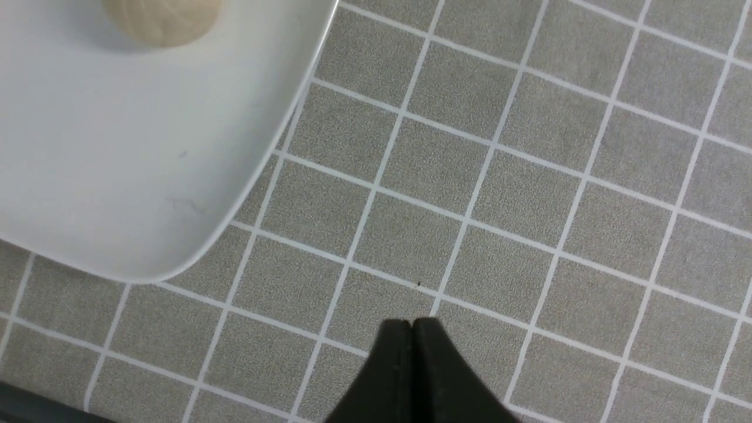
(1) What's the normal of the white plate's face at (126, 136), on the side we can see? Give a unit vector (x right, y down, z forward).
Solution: (0.02, -0.04, -1.00)
